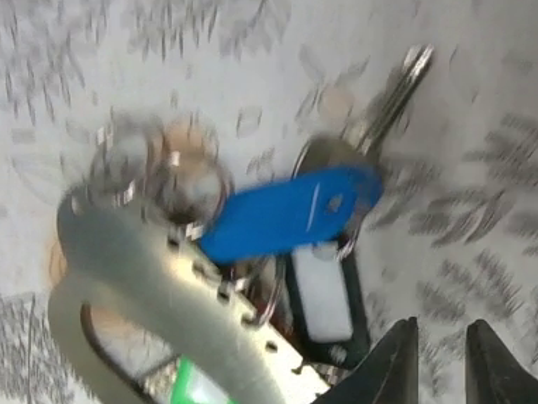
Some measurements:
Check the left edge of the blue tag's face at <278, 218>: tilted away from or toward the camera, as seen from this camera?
Away
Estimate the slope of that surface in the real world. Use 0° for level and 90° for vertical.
31 degrees
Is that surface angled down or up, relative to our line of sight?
Up
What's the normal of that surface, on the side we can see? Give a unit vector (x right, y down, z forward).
[-0.58, -0.26, -0.77]
